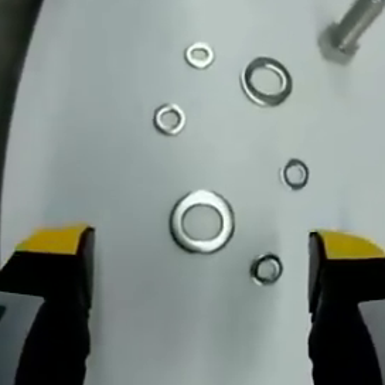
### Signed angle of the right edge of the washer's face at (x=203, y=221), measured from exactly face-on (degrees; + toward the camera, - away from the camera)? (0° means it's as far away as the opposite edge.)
-6

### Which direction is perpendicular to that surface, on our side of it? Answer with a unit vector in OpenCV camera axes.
(0.08, -0.11, -0.99)

